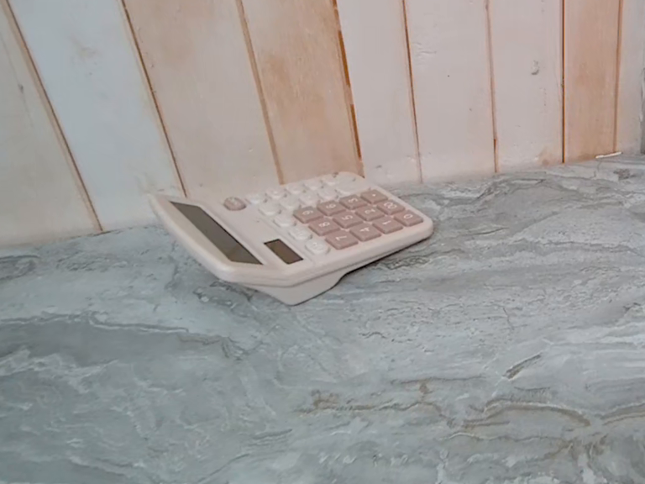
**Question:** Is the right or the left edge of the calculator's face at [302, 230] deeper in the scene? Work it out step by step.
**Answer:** Normal (right, down, forward): (-0.08, -0.89, -0.45)
Result: left

